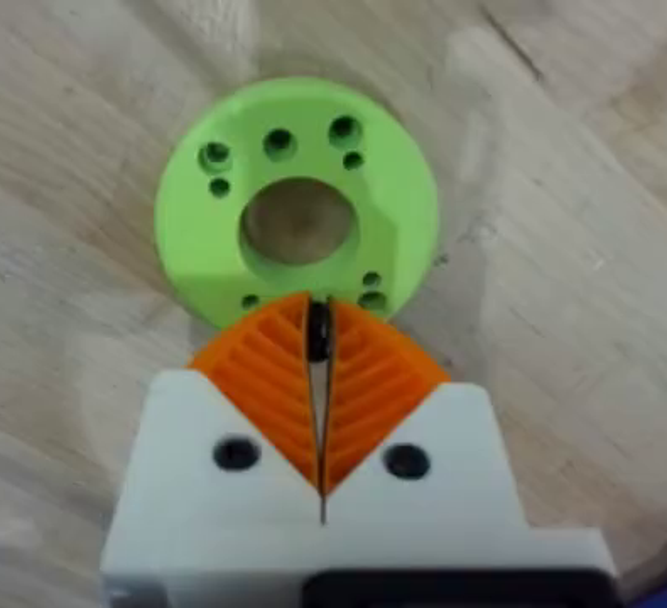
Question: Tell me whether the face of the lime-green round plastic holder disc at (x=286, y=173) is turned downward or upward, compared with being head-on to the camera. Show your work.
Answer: Normal (right, down, forward): (0.08, 0.51, -0.85)
Result: down

